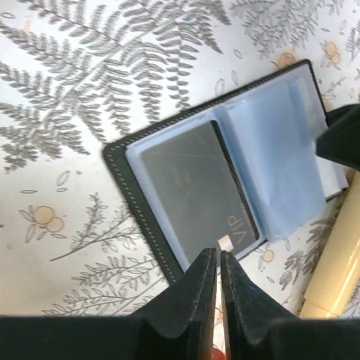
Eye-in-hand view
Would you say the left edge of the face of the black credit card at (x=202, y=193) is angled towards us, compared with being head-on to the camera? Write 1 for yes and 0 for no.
1
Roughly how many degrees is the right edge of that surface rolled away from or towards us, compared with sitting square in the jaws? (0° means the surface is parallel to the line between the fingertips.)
Away by 30 degrees
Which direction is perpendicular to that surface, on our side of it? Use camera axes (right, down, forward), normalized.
(0.39, 0.04, -0.92)
